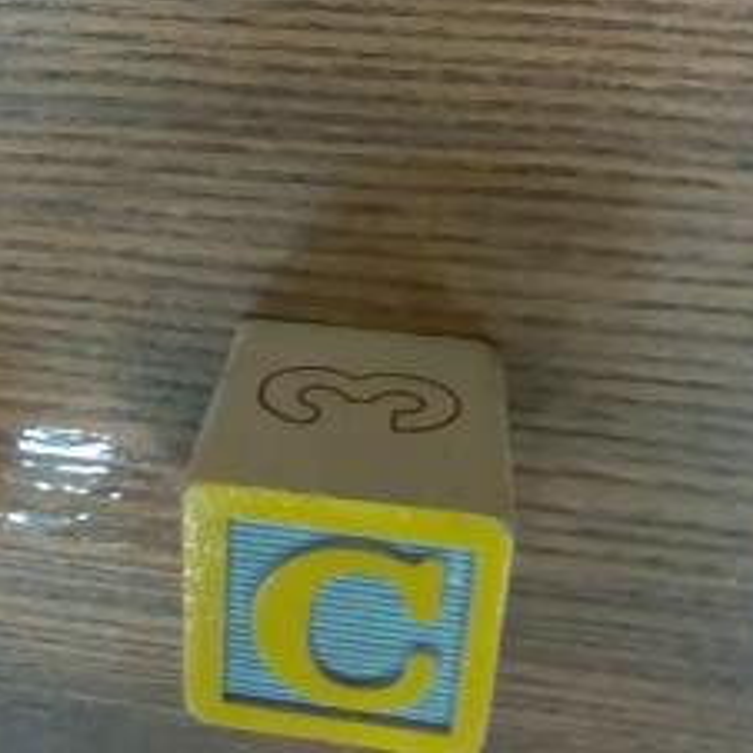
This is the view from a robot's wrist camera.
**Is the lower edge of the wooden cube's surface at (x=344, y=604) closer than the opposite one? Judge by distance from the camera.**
nope

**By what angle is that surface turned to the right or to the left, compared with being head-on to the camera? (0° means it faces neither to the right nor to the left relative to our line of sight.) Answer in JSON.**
{"direction": "left", "degrees": 7}

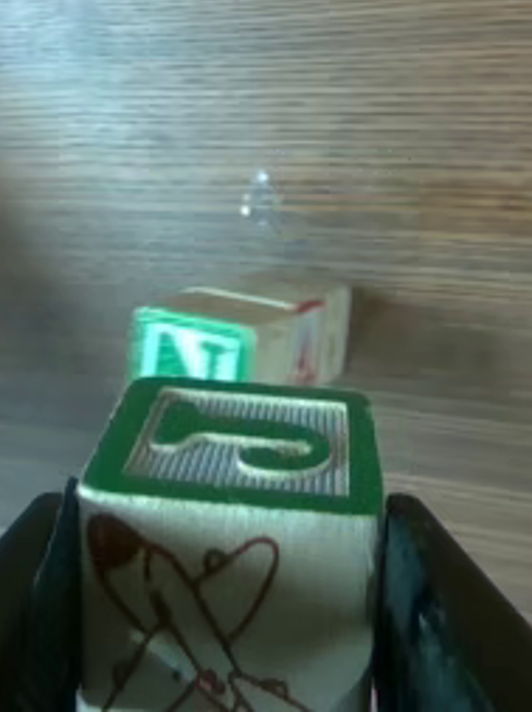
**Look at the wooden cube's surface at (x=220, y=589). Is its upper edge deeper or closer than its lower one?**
closer

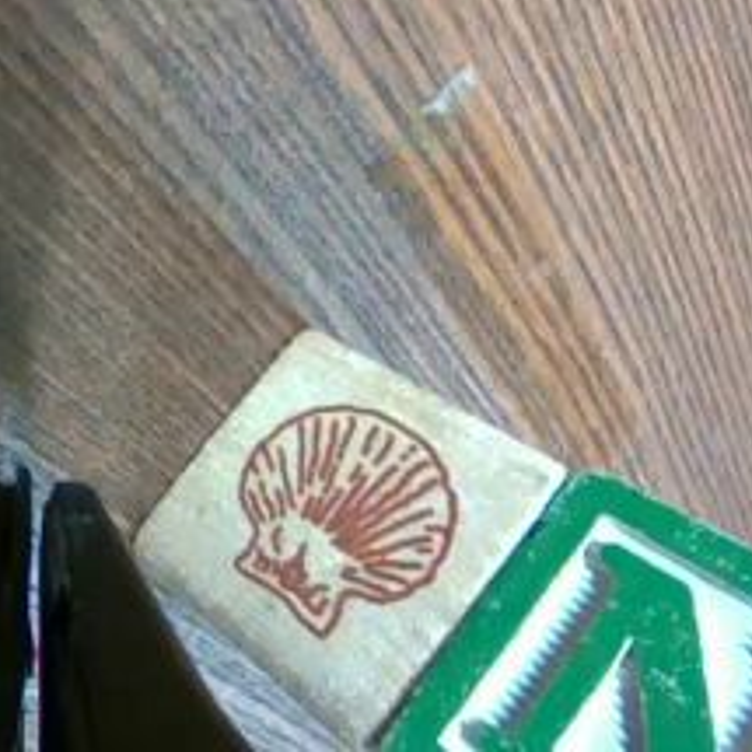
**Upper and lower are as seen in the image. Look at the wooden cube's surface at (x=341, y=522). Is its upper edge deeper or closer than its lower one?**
deeper

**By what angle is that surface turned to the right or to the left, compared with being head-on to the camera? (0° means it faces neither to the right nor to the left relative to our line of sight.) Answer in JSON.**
{"direction": "left", "degrees": 23}

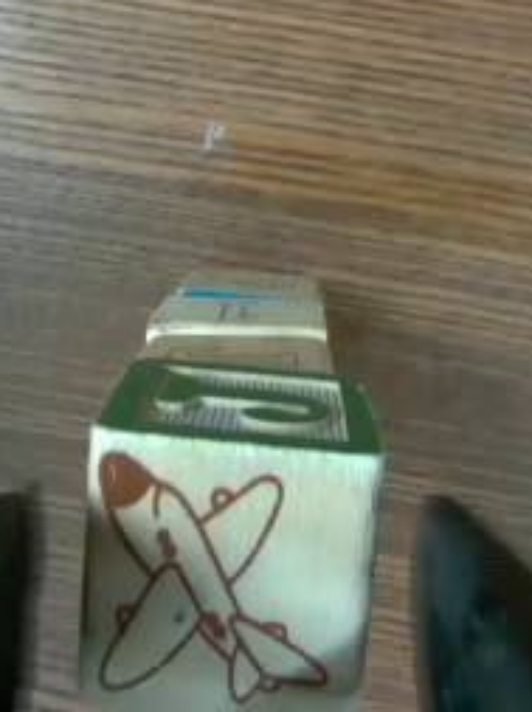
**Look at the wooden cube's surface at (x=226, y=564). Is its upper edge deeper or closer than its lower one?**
closer

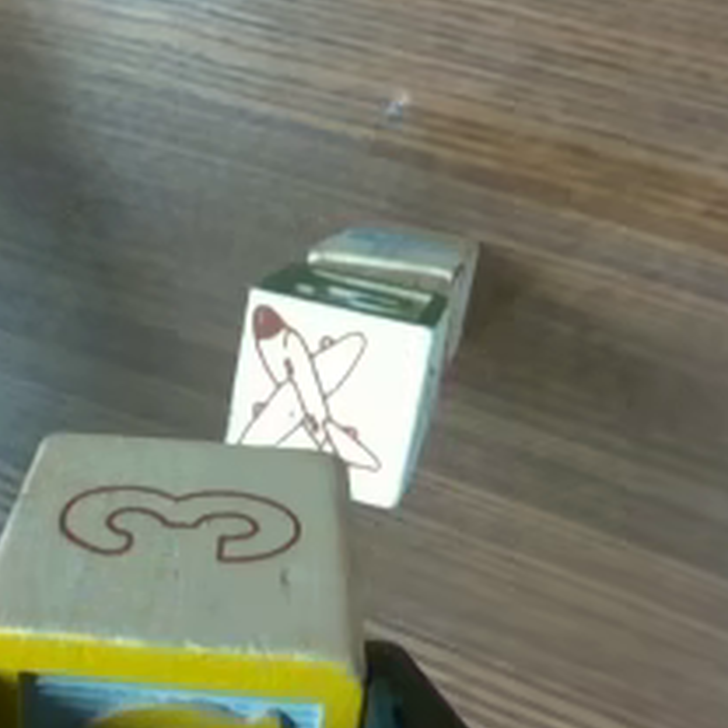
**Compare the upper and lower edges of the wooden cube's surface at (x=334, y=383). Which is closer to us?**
upper

